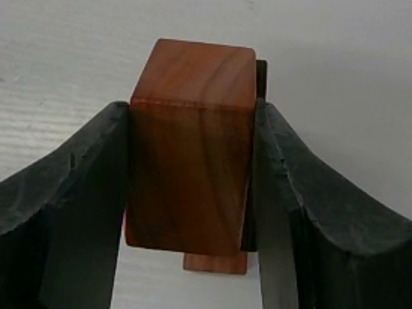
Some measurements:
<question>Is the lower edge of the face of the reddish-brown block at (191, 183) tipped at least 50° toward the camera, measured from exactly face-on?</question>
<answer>nope</answer>
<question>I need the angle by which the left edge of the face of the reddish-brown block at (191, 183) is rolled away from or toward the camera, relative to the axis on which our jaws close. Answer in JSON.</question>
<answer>{"direction": "away", "degrees": 2}</answer>
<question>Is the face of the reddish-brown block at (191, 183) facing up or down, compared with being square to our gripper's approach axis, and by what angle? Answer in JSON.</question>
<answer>{"direction": "up", "degrees": 29}</answer>
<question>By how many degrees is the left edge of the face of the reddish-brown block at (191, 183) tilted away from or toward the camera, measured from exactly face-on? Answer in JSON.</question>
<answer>{"direction": "away", "degrees": 6}</answer>
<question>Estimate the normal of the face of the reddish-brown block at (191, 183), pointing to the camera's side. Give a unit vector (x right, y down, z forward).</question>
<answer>x=-0.06, y=0.52, z=-0.85</answer>
